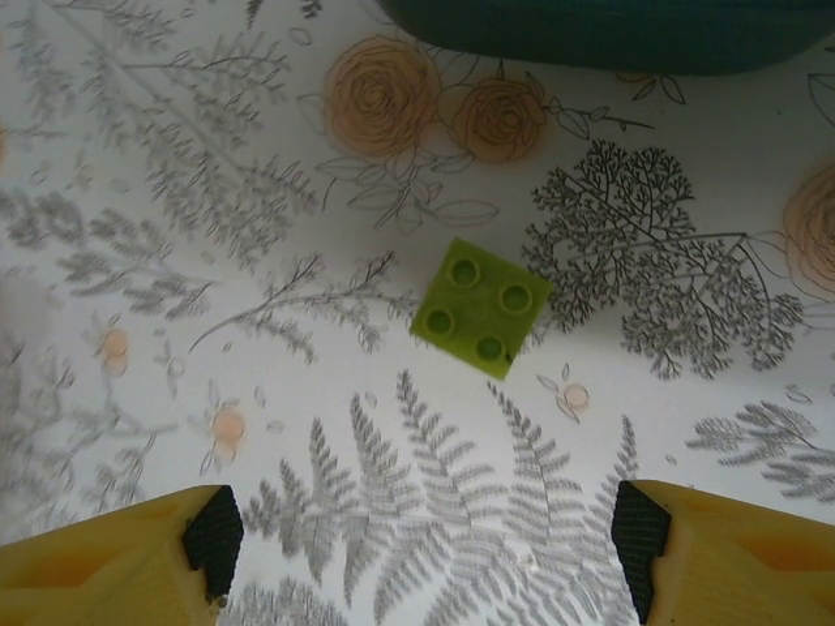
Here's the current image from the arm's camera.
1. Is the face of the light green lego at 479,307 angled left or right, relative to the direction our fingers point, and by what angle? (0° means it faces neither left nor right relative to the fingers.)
13 degrees left
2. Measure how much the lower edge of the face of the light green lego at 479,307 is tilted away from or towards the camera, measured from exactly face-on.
2 degrees away from the camera
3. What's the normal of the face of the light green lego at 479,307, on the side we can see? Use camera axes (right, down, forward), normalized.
(-0.22, 0.05, -0.97)
